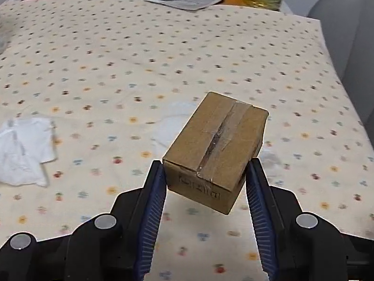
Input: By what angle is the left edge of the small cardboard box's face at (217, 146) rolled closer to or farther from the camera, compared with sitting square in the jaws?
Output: 1° farther
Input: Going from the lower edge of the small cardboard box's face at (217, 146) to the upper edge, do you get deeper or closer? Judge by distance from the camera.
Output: deeper
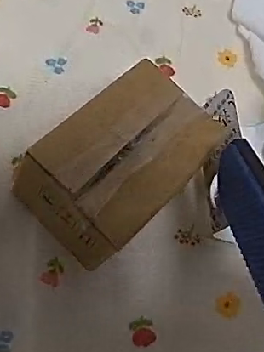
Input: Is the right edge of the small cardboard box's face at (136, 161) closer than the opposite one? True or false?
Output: false
